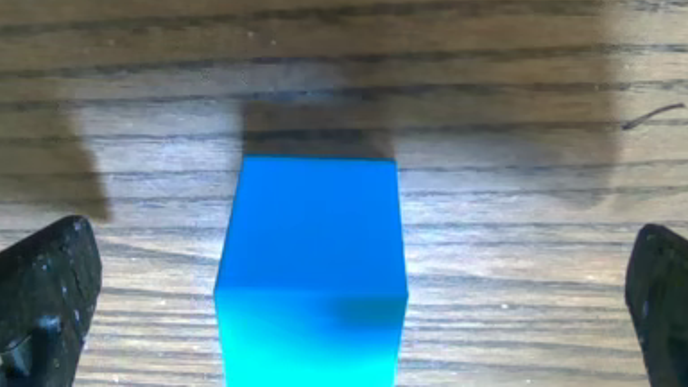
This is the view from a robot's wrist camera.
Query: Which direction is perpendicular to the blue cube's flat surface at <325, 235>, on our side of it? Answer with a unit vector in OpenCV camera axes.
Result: [0.06, -0.68, -0.73]
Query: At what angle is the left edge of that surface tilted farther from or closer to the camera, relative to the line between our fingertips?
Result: Closer by 4°.
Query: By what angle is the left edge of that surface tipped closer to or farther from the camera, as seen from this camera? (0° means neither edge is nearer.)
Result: Closer by 3°.
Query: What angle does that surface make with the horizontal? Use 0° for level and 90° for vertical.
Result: 88°.
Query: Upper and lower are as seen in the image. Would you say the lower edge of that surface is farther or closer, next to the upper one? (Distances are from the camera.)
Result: Closer.
